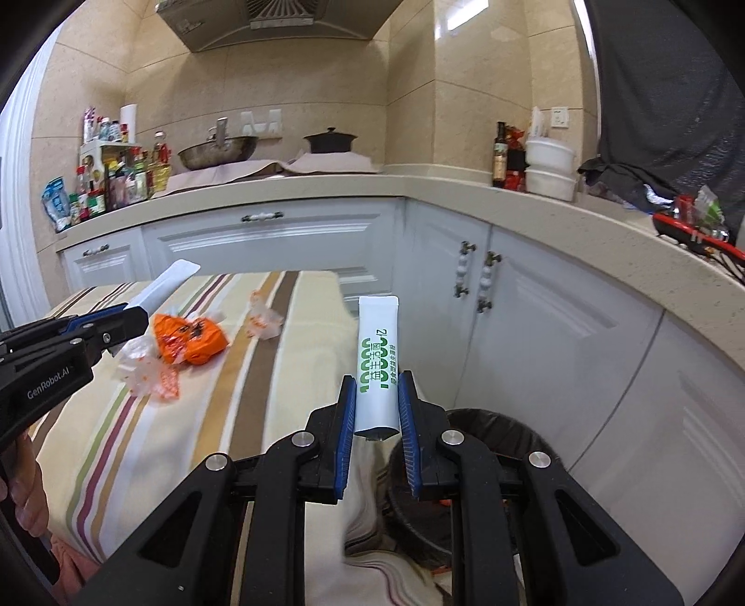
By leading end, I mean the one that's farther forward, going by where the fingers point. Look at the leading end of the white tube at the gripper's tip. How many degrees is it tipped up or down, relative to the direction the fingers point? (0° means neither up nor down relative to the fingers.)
27 degrees up
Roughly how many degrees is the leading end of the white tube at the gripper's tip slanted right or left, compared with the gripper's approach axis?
1 degree right
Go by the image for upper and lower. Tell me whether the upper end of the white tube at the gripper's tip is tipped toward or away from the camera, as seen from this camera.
away
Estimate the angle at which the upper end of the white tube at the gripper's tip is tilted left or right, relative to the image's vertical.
0 degrees
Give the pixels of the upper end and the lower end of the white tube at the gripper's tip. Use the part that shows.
column 378, row 296 and column 377, row 440
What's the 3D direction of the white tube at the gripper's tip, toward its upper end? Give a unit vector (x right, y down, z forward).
(0.02, -0.64, 0.77)
